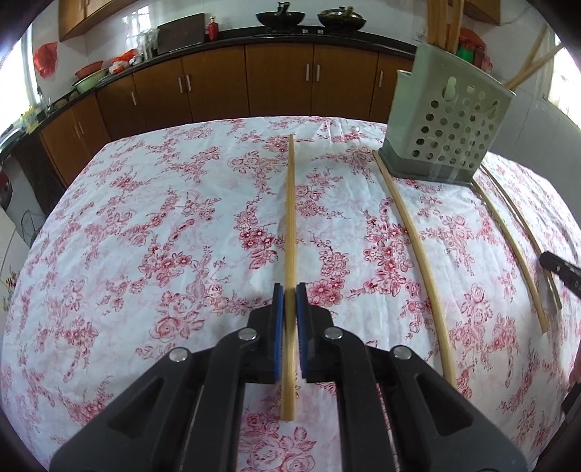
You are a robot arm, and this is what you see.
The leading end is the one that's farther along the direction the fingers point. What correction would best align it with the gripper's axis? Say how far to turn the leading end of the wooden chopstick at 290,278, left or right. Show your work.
Ends: upper 291,134; lower 288,421
Axis, lower to upper (right, down, forward): (0.01, -0.78, 0.63)
Fingers: (-0.02, -0.26, 0.97)
Result: turn it left by 1°
